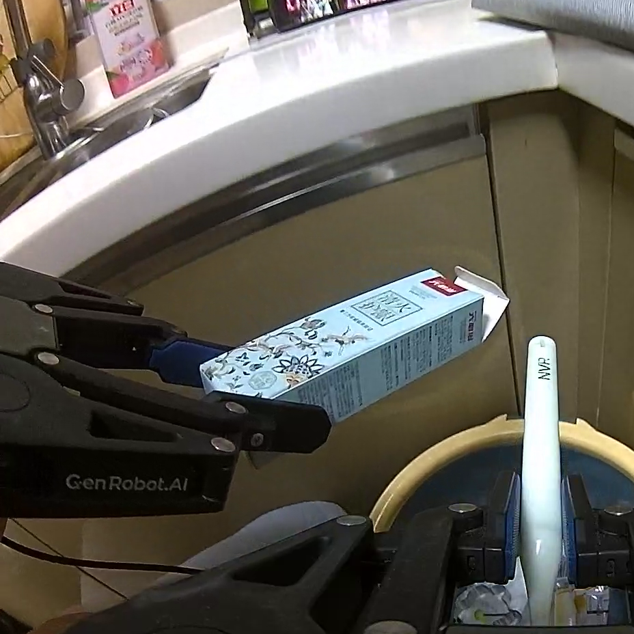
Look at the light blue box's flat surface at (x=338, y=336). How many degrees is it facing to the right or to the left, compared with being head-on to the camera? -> 4° left.
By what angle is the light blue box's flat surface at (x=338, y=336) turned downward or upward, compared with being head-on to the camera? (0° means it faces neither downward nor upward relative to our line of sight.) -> 57° up.
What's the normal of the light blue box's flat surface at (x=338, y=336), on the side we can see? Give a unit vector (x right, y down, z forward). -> (-0.05, -0.85, -0.52)
